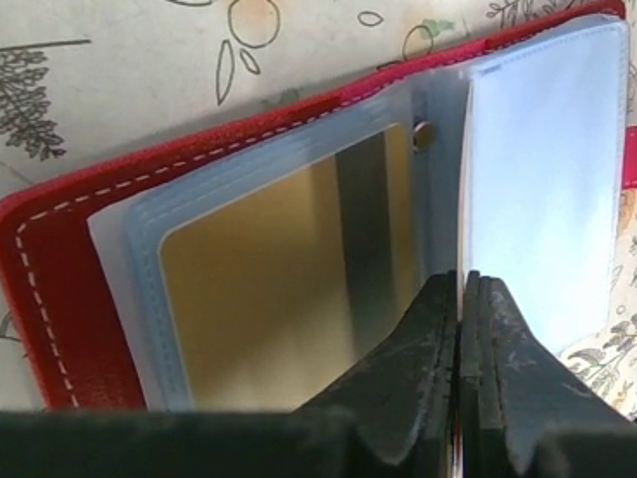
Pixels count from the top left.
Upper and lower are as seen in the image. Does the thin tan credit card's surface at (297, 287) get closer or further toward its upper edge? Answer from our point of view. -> closer
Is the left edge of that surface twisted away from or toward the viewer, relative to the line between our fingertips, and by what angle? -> toward the viewer by 51 degrees
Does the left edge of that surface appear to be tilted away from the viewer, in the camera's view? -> nope
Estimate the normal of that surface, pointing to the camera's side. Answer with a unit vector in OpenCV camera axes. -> [0.65, 0.31, -0.69]
